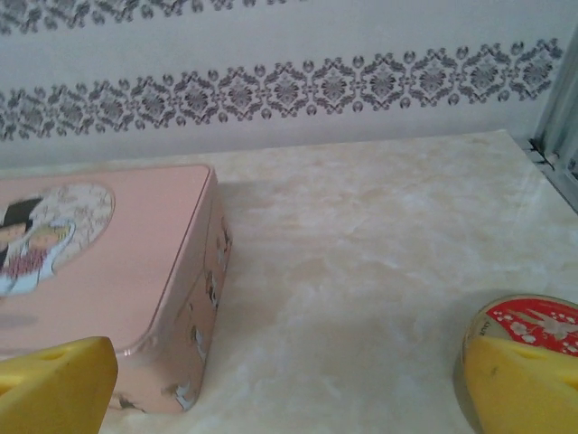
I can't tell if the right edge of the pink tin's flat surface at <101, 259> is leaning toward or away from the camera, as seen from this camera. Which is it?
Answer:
Toward.
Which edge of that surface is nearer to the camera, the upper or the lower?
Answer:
Lower.
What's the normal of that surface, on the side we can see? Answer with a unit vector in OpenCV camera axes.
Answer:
x=-0.10, y=-0.74, z=-0.67
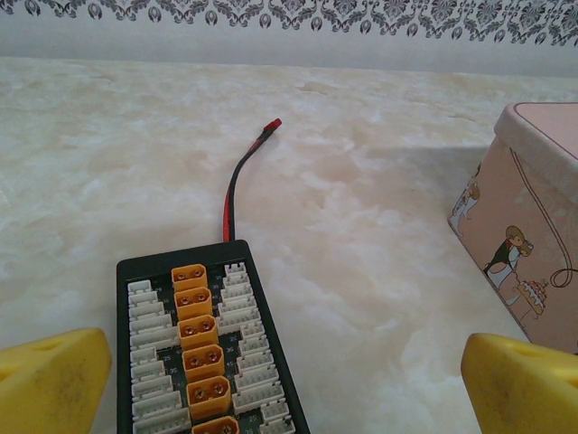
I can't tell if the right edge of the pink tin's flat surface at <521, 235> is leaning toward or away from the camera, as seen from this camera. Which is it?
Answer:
Toward.
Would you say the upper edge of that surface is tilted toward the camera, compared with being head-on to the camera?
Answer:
Yes.
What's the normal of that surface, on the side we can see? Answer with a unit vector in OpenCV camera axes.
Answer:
x=-0.98, y=0.09, z=-0.16
